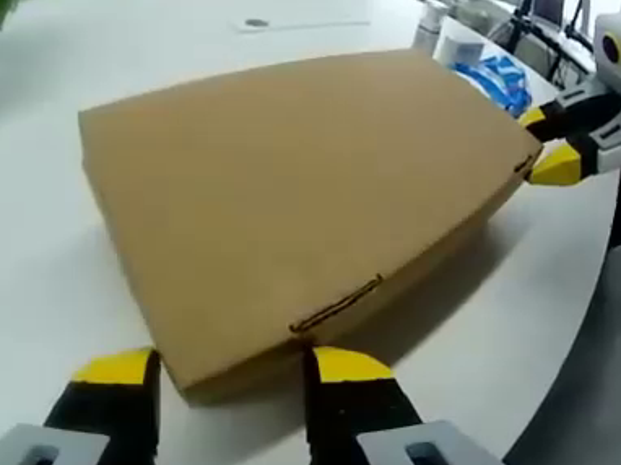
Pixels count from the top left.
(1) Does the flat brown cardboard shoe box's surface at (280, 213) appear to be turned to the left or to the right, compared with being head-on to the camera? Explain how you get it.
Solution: Normal (right, down, forward): [0.22, -0.57, -0.79]
Result: Right.
